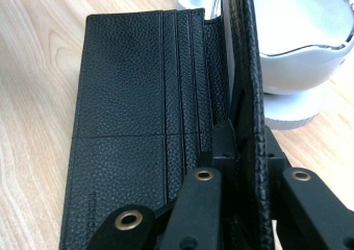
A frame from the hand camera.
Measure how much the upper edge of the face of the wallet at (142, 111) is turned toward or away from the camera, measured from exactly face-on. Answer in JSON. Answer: {"direction": "away", "degrees": 22}
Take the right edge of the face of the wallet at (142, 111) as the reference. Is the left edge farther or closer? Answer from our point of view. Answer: farther
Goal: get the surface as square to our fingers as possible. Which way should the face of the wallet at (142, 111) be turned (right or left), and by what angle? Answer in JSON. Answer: {"turn": "left", "degrees": 5}
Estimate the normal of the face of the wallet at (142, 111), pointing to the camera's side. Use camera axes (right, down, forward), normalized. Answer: x=-0.11, y=-0.31, z=-0.95
